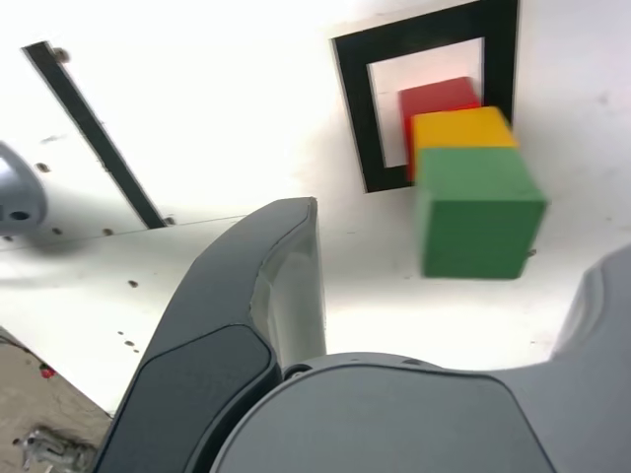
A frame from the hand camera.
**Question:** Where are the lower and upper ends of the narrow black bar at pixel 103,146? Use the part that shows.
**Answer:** 158,230 and 33,43

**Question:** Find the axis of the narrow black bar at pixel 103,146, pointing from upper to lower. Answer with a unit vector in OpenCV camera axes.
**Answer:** x=0.27, y=0.75, z=0.60

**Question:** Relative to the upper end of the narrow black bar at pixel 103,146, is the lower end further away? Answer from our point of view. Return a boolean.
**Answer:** True

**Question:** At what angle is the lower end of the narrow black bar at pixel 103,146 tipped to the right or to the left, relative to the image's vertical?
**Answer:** Right by 34°.

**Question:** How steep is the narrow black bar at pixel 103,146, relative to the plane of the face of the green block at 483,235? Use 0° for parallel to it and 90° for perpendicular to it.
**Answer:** 3°.

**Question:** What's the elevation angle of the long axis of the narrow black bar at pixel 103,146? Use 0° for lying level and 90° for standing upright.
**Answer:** 0°.

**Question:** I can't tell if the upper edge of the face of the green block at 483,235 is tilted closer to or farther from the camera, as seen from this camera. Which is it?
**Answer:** Closer.

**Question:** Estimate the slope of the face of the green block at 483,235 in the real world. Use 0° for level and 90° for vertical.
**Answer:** 5°.

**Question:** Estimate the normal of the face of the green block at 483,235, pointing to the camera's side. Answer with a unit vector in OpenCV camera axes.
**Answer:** x=-0.19, y=0.61, z=-0.77

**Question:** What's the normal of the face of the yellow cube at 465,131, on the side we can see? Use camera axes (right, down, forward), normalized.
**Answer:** x=-0.18, y=-0.78, z=-0.60

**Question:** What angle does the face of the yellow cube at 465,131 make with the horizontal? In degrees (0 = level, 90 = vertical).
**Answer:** 89°.

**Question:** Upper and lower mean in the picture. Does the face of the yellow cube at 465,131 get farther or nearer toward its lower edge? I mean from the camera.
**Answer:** Nearer.

